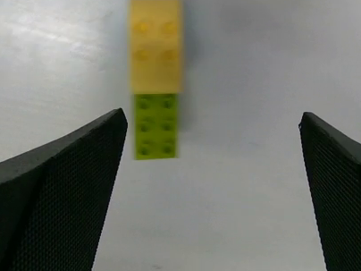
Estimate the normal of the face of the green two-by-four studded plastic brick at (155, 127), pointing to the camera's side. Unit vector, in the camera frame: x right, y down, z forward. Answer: (0.15, 0.30, -0.94)
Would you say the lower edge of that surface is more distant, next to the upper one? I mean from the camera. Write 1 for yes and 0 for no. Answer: 1
